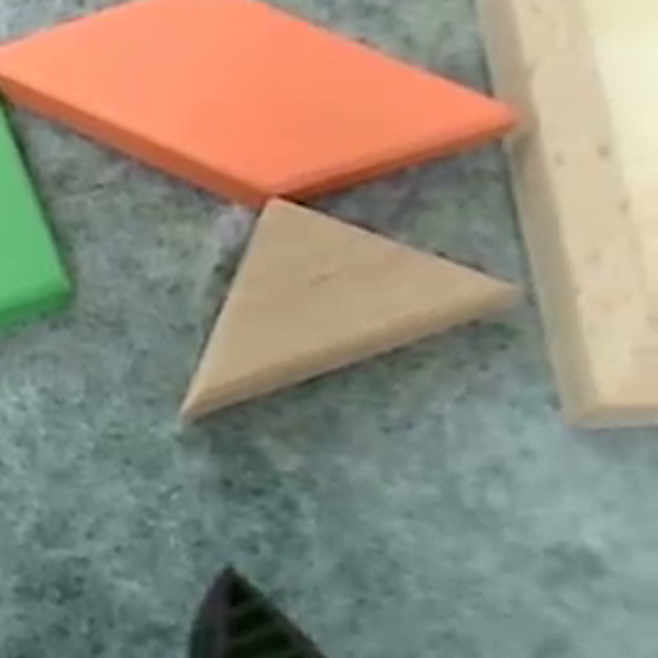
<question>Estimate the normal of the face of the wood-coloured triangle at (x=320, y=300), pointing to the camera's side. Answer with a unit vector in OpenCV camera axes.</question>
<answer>x=0.28, y=-0.29, z=-0.91</answer>
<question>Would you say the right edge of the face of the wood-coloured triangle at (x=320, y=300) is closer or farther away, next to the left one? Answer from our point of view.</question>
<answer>farther away</answer>
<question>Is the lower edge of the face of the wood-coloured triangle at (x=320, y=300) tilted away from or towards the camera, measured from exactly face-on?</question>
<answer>towards</answer>
